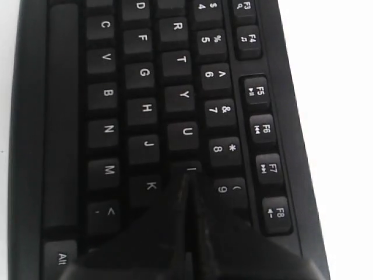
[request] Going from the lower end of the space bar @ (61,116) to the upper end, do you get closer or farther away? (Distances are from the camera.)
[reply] Farther away.
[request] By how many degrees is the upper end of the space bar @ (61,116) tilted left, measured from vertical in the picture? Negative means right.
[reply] -1
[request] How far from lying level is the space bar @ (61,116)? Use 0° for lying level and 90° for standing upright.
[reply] 0 degrees.
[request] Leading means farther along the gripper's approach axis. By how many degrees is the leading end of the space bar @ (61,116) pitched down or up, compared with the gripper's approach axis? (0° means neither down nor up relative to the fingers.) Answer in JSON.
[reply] {"direction": "up", "degrees": 55}
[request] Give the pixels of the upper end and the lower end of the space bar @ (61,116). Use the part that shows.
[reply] (62,2) and (60,227)
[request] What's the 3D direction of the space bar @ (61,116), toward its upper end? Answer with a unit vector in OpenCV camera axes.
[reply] (-0.09, -0.97, 0.20)
